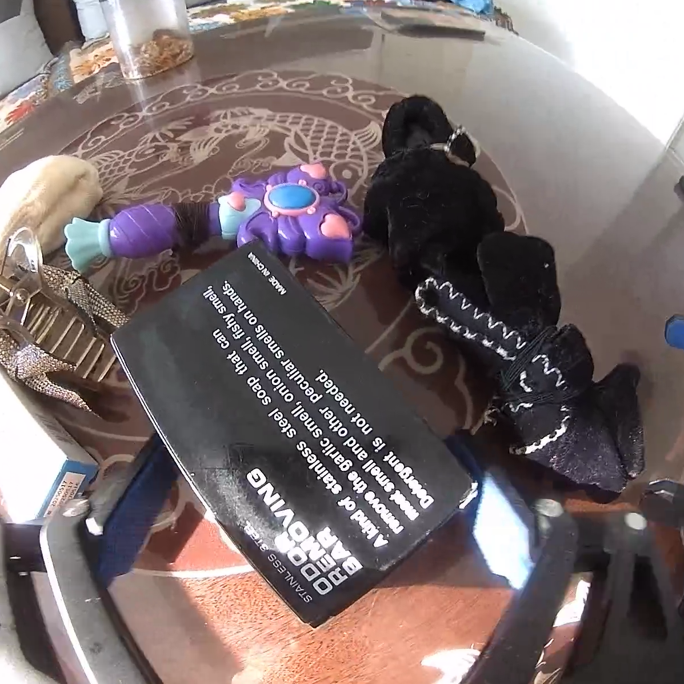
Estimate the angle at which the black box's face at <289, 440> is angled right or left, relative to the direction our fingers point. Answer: Left by 3°
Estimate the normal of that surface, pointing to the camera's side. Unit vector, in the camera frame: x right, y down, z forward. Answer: (0.07, -0.37, -0.93)
